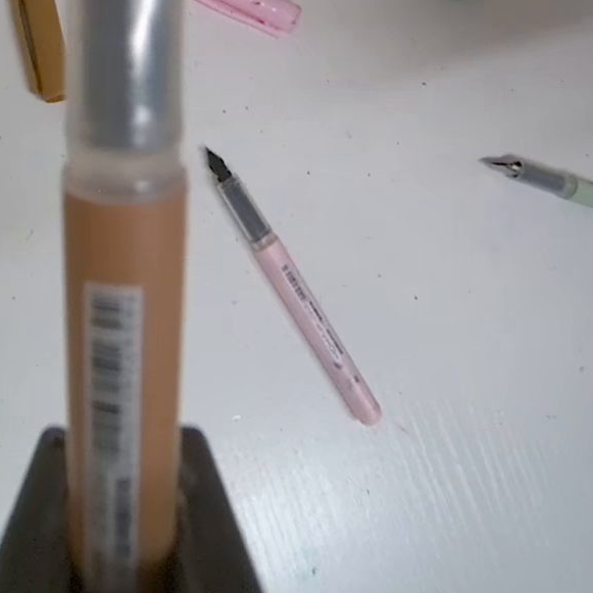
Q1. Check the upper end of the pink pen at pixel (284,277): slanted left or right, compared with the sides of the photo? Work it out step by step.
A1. Ends: upper (206,149); lower (374,424)
Result: left

